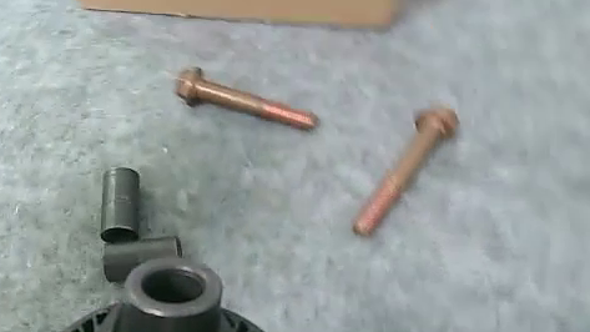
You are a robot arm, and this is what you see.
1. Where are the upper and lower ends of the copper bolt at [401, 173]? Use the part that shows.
[448, 108] and [358, 234]
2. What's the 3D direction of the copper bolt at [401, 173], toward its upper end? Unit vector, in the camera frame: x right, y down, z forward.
x=0.55, y=-0.73, z=0.41
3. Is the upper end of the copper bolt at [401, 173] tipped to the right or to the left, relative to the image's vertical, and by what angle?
Right by 35 degrees.
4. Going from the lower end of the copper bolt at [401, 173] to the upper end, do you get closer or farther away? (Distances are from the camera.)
Farther away.
